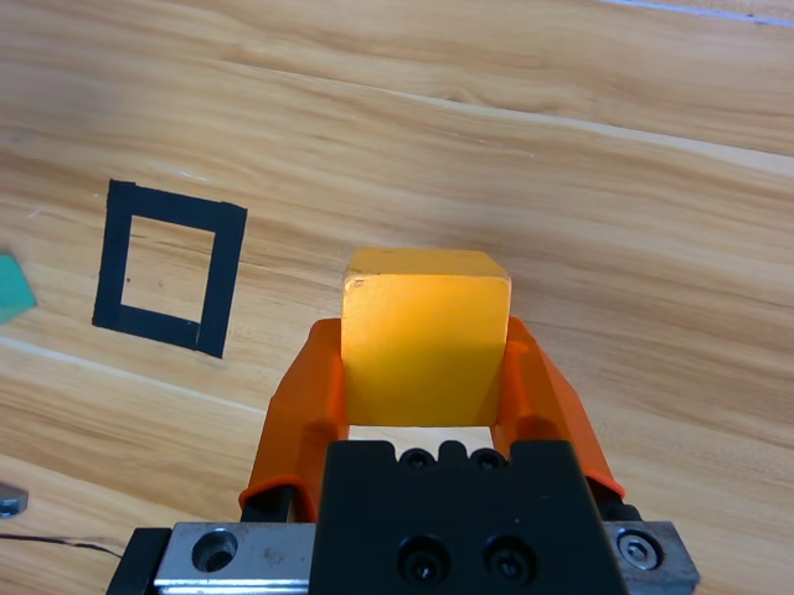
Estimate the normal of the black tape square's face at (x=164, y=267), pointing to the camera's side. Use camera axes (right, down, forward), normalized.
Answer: x=-0.17, y=0.09, z=-0.98
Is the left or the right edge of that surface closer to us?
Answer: right
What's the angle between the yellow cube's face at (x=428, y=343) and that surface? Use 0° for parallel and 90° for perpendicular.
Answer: 14°
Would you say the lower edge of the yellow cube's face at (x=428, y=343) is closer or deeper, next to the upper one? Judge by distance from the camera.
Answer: deeper
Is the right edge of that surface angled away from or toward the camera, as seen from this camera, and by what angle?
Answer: away by 4°
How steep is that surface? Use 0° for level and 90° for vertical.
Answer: 14°
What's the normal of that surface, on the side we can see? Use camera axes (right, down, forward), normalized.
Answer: x=0.00, y=0.26, z=-0.97
